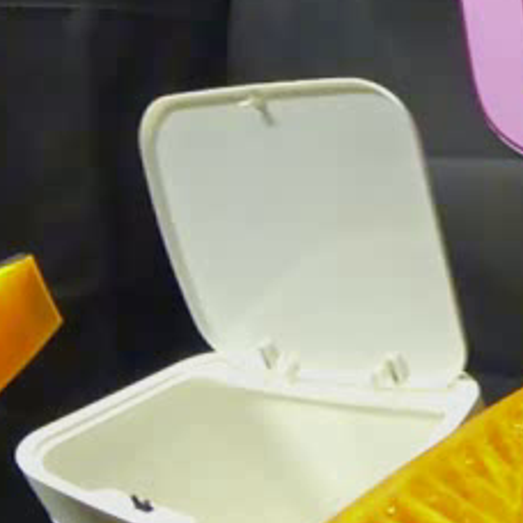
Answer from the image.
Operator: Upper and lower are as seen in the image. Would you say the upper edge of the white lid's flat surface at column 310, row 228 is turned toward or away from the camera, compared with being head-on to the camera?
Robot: Toward the camera.
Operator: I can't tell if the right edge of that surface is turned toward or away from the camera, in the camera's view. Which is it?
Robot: Toward the camera.
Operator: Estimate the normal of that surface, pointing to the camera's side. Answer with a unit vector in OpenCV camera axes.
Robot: [-0.59, 0.32, -0.75]
